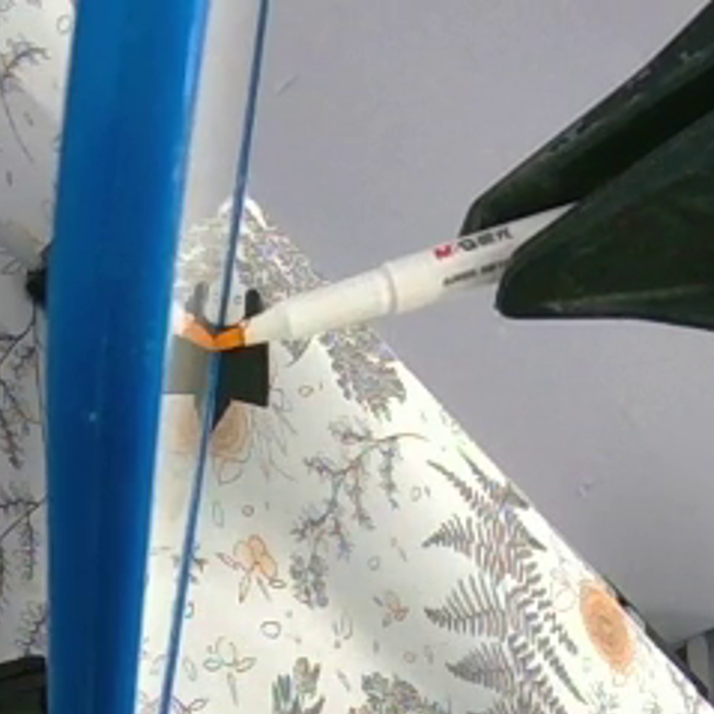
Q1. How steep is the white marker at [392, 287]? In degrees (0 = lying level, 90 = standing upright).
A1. 52°.

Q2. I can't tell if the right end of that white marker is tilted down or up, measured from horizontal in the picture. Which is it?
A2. Up.

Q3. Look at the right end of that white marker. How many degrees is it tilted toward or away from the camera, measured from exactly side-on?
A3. Away by 12°.

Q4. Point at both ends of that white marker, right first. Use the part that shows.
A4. [561, 230] and [235, 339]

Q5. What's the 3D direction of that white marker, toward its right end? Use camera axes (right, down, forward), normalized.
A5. [0.94, -0.29, 0.16]

